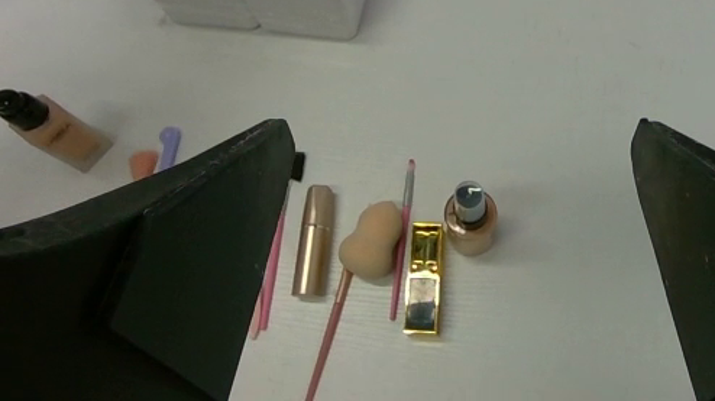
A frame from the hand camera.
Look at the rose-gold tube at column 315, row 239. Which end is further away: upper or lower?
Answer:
the upper end
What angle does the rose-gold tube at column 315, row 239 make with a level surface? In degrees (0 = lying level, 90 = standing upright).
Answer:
0°
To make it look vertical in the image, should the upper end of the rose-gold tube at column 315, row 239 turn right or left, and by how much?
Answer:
turn it 8° left
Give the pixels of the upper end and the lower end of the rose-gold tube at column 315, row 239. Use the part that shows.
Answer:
column 322, row 185 and column 307, row 296
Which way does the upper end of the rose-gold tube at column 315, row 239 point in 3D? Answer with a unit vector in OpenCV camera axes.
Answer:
x=0.08, y=-0.96, z=0.27
